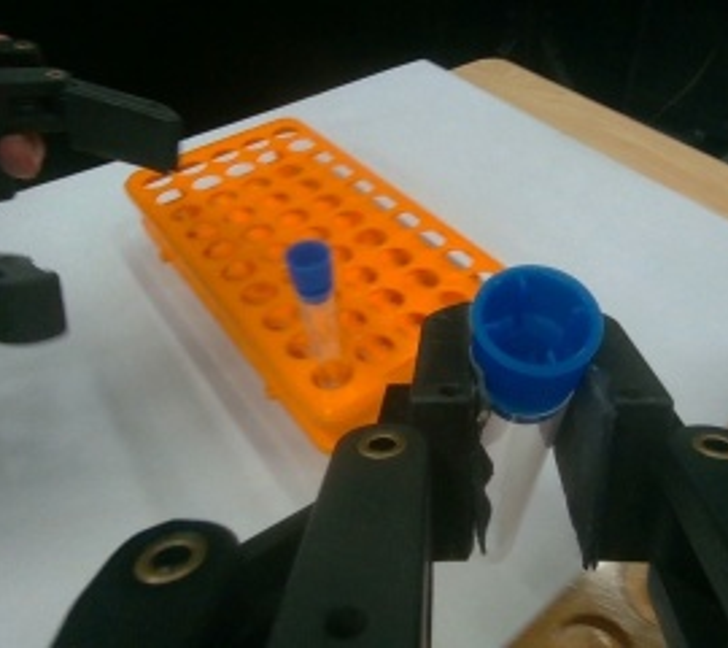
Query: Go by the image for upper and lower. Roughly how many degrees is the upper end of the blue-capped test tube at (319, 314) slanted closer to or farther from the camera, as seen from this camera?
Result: 51 degrees closer.
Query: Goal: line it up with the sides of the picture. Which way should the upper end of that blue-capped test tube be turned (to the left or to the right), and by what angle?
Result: Turn it 10 degrees right.
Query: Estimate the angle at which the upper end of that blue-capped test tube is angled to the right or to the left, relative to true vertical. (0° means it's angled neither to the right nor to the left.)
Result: 2 degrees right.
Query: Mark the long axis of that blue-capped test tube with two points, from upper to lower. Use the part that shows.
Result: (306, 240) and (333, 387)
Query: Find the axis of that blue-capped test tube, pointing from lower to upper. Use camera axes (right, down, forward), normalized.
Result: x=-0.05, y=-0.62, z=-0.79
